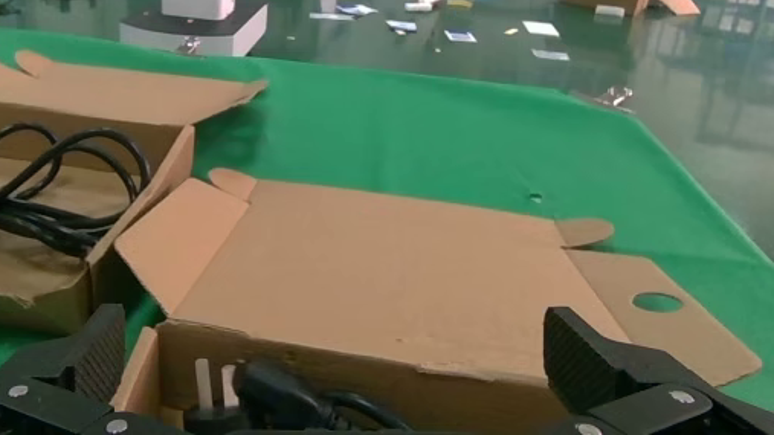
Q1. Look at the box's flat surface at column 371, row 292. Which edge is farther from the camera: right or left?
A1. right

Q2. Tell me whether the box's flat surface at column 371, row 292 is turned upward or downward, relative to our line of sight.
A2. up

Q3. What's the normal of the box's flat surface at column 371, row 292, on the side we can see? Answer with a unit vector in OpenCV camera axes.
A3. (0.14, -0.92, -0.36)

